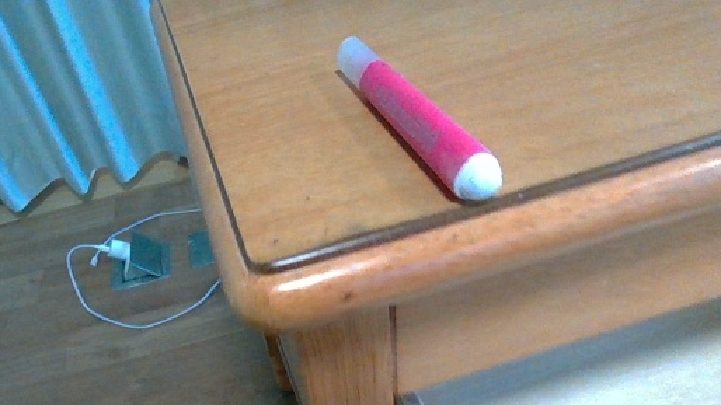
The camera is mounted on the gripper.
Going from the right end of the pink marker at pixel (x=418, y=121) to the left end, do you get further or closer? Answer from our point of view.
further
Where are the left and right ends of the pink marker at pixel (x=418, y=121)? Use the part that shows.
(x=340, y=45) and (x=494, y=196)
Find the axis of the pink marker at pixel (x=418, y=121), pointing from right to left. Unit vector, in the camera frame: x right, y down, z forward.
x=-0.33, y=-0.49, z=0.81
